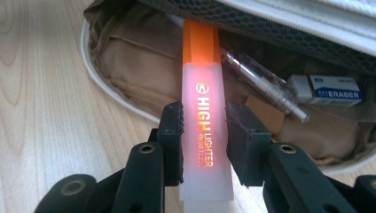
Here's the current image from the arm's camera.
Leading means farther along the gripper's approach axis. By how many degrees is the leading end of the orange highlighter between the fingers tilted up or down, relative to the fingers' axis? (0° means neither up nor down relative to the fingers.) up by 48 degrees
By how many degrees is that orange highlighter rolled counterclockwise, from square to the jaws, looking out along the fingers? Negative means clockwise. 1
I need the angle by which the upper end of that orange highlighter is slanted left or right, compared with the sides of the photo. left by 3 degrees
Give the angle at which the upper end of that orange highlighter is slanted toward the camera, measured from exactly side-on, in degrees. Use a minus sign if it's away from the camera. -28
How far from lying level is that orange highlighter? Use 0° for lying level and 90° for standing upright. 2 degrees
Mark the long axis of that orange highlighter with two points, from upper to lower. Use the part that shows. (x=199, y=19) and (x=210, y=212)
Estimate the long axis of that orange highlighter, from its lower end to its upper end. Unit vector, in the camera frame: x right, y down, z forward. (-0.02, -0.91, 0.41)
